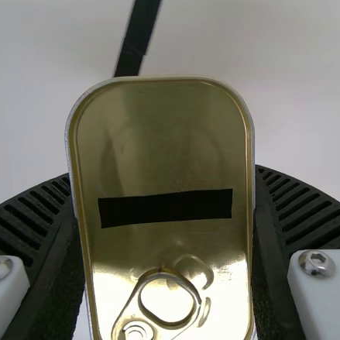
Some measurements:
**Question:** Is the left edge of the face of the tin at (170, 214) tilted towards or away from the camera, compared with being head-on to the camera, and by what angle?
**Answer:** 1 deg away

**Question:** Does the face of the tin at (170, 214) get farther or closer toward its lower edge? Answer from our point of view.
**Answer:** farther

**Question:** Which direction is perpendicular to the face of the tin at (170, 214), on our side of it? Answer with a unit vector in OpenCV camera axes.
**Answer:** x=-0.01, y=0.14, z=-0.99

